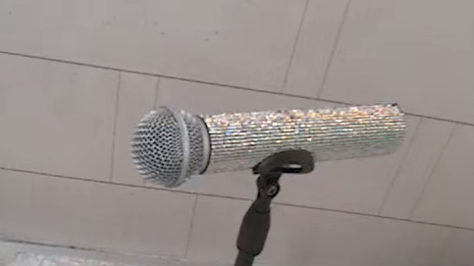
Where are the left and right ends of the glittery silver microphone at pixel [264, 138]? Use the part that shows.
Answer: [132, 153] and [403, 122]
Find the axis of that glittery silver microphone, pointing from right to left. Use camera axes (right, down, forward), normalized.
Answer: [-0.86, 0.08, -0.50]
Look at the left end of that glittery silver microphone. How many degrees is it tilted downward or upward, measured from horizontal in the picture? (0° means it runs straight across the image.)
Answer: Down by 6°
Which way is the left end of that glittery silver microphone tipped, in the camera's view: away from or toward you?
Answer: Toward
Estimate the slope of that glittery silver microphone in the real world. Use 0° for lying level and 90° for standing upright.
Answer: 1°
